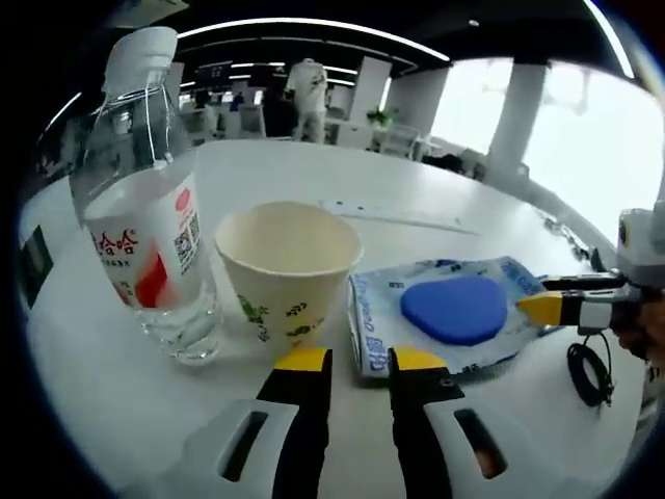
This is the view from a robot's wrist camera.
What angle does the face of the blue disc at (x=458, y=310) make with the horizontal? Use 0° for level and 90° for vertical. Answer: 10 degrees.
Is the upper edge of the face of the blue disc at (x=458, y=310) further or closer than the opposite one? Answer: Further.
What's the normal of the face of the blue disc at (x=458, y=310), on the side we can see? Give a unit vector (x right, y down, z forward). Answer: x=-0.02, y=-0.79, z=-0.61
